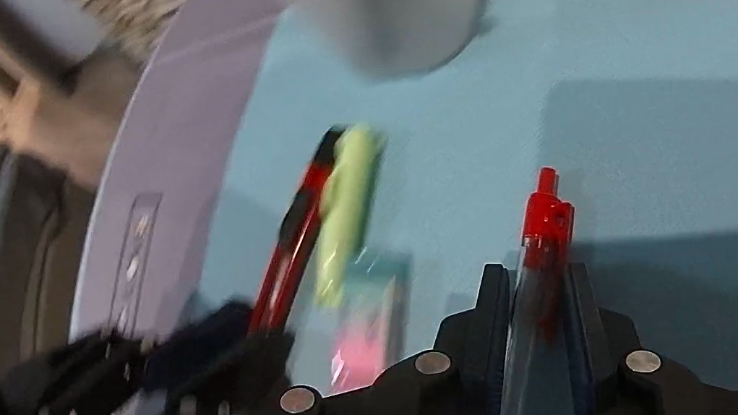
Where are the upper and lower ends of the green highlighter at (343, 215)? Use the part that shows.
(363, 124) and (327, 307)
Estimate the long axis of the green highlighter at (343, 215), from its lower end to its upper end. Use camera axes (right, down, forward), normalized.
(0.19, -0.95, 0.25)
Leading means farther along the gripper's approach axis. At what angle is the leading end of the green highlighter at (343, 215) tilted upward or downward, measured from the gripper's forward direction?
Up by 52 degrees
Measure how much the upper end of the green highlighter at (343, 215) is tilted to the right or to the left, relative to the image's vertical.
Right by 11 degrees
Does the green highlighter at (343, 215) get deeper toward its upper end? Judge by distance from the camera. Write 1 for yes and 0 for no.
1
